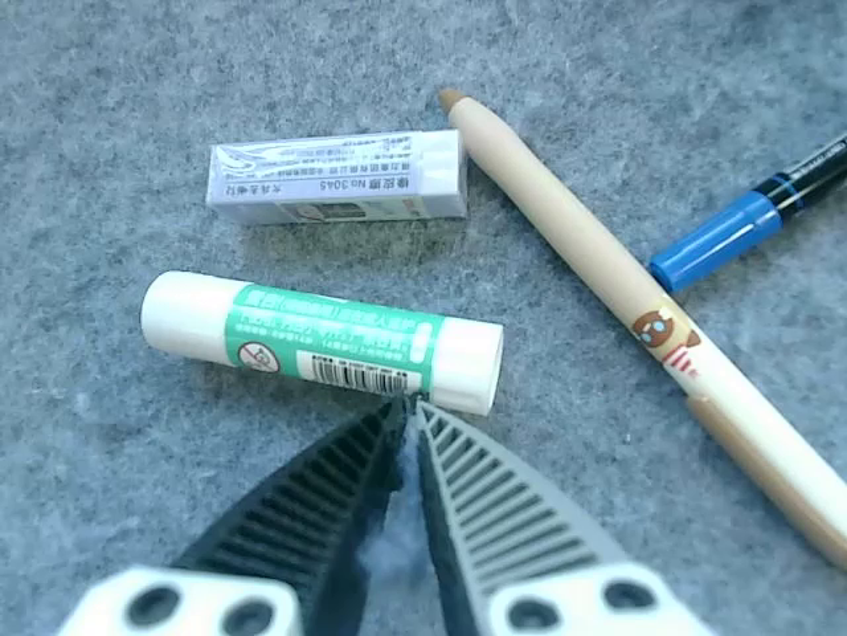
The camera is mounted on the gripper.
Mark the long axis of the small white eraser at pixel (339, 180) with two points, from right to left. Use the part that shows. (466, 174) and (204, 186)
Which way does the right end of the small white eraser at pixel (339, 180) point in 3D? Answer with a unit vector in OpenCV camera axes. x=0.98, y=0.00, z=-0.19
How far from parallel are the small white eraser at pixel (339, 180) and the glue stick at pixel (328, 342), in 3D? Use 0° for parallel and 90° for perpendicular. 9 deg
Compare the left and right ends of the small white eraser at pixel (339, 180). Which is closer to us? right
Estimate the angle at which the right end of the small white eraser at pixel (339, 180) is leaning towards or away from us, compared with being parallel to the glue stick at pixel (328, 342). 3 deg away
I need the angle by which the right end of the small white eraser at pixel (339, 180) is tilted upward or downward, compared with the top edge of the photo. 3 deg up
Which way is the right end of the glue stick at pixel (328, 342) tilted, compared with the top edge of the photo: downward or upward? down
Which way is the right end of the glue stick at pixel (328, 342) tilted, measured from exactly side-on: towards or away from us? towards
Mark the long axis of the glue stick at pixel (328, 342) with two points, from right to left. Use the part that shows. (498, 373) and (142, 308)
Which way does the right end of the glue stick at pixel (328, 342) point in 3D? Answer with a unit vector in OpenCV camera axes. x=0.96, y=0.16, z=-0.22
